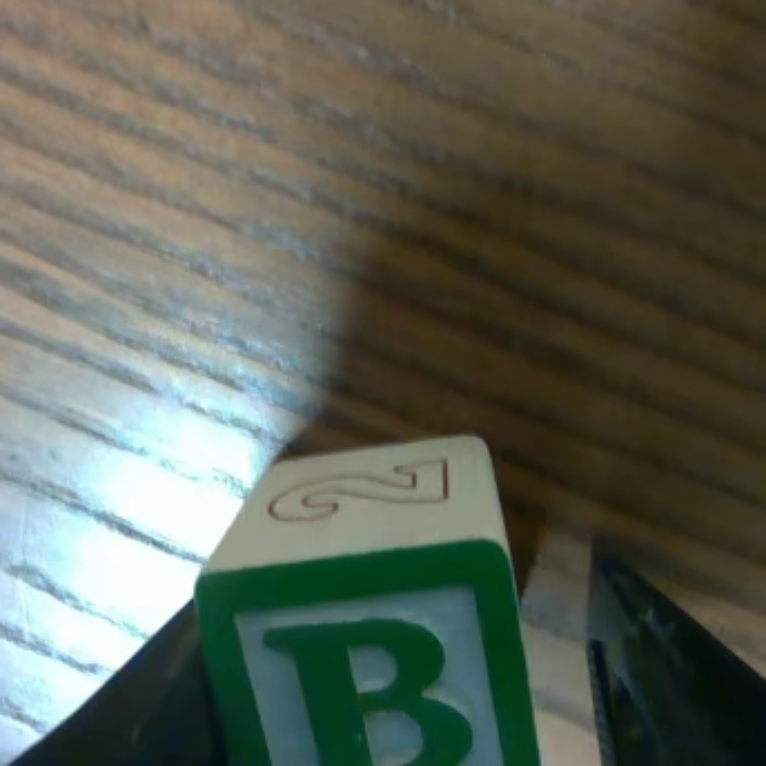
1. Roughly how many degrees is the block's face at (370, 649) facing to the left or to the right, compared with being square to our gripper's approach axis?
0°.
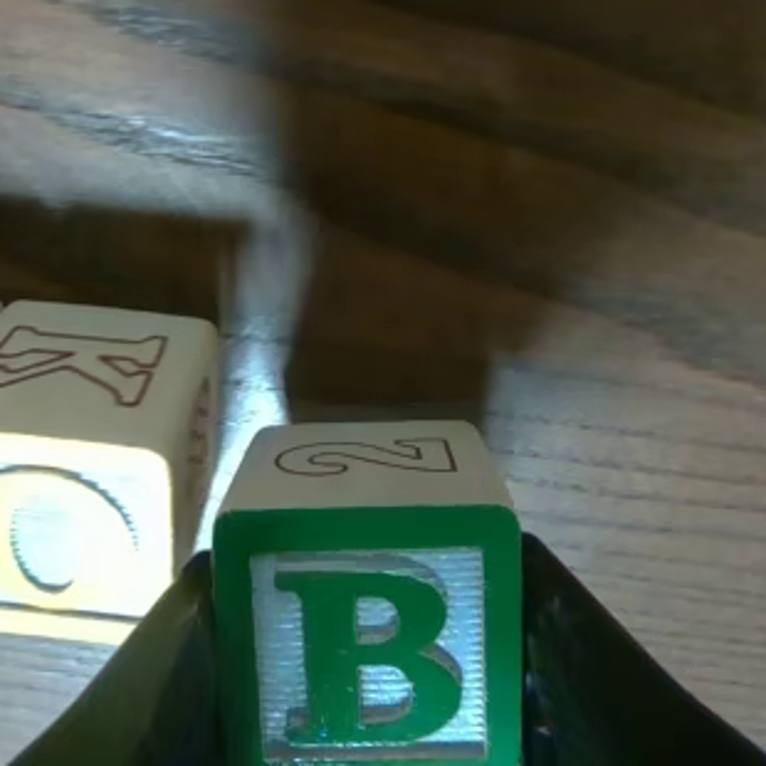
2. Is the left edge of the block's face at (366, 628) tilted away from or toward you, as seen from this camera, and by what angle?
Toward by 2°.
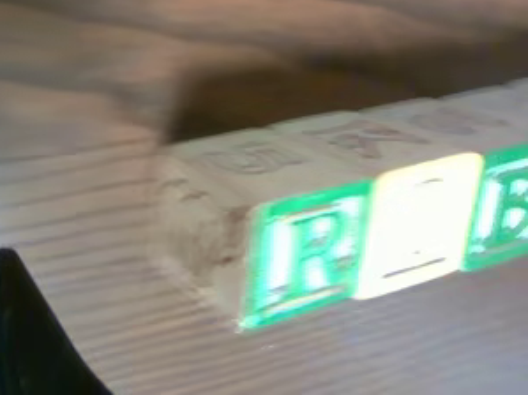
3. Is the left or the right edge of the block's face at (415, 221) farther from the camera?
Right.
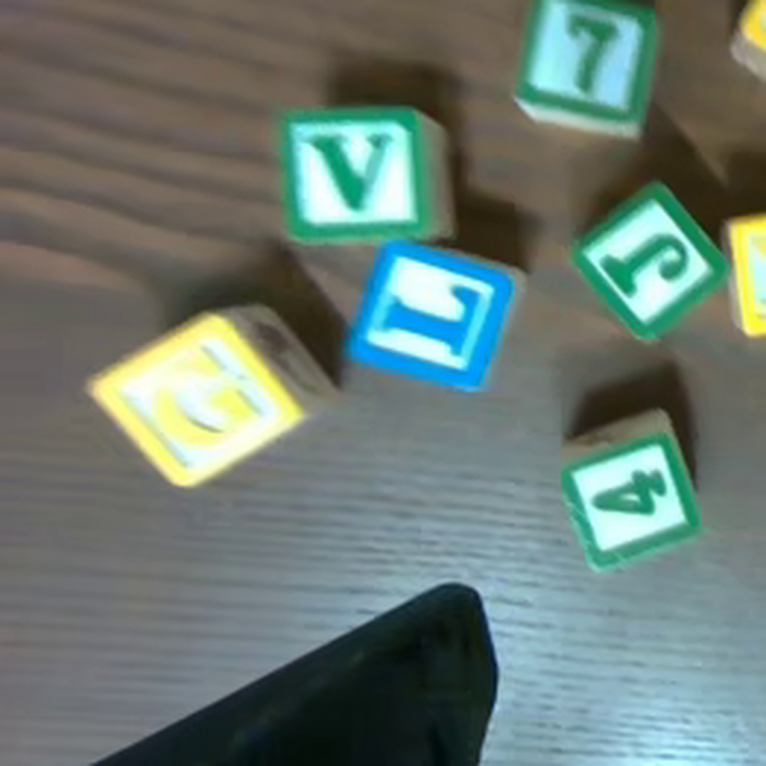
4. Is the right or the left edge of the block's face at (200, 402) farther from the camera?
Left.
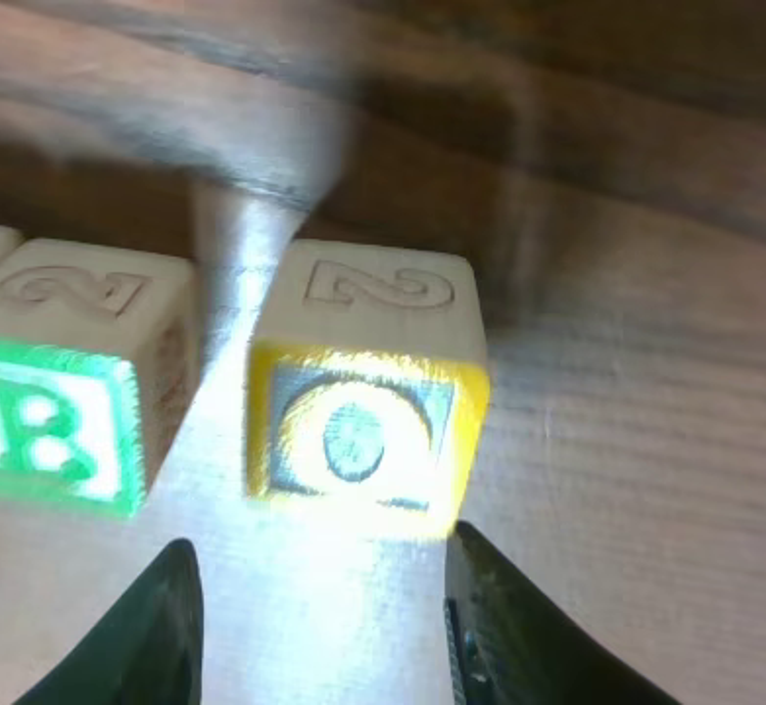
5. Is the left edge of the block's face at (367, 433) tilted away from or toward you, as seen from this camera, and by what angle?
Away by 5°.
